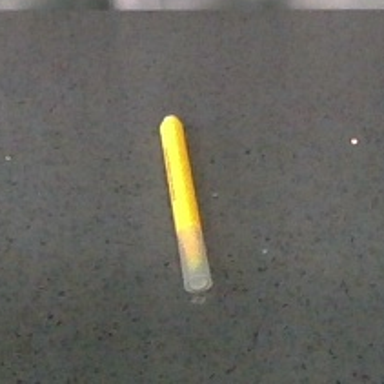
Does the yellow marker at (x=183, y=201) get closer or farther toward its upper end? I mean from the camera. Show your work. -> Ends: upper (x=169, y=115); lower (x=199, y=292)
Axis, lower to upper (right, down, forward): x=-0.14, y=-0.76, z=0.63
Result: Farther
